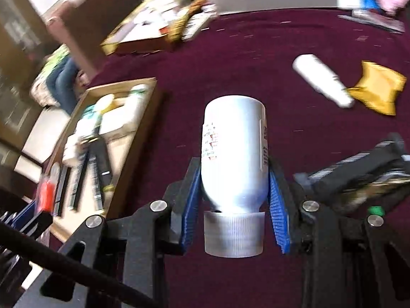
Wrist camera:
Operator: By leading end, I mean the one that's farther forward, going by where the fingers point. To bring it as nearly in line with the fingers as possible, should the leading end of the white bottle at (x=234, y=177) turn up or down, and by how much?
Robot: Turn it 56 degrees down.
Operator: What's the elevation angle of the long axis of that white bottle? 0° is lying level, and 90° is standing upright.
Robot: 17 degrees.
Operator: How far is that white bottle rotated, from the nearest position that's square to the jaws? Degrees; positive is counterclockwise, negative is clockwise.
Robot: -1
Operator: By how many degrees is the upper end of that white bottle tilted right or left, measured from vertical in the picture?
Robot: 1 degree right.
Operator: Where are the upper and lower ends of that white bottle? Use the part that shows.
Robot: (x=235, y=95) and (x=233, y=257)
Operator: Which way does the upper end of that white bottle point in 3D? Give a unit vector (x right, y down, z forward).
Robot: (0.04, -0.99, 0.13)
